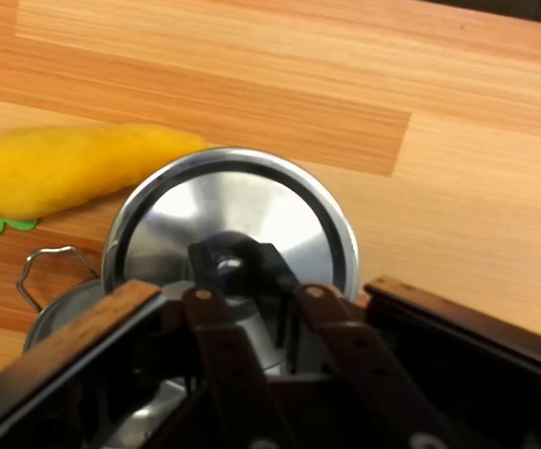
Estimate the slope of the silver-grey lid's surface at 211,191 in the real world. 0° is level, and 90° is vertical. 6°
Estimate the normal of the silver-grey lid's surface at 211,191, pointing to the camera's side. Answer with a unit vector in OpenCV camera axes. x=0.23, y=0.12, z=-0.97
